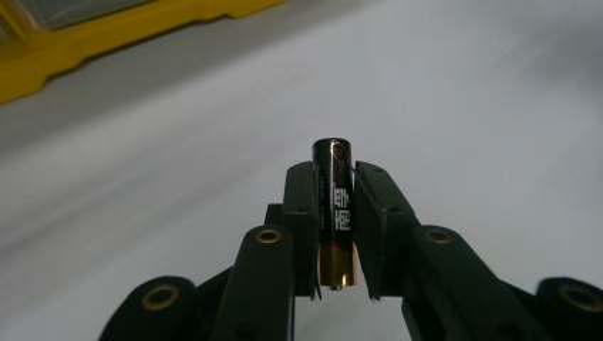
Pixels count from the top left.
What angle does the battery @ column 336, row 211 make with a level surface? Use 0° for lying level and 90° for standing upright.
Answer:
14 degrees.
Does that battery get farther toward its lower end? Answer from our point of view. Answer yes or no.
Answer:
No.
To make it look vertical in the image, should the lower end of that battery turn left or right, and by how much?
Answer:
Turn it left by 1 degree.
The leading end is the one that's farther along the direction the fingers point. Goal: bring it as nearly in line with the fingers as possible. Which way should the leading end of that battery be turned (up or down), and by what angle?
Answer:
Turn it down by 57 degrees.
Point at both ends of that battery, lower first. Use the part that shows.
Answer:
column 337, row 289 and column 334, row 138
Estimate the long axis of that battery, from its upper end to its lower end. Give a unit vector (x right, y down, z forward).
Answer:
[-0.01, 0.96, -0.26]
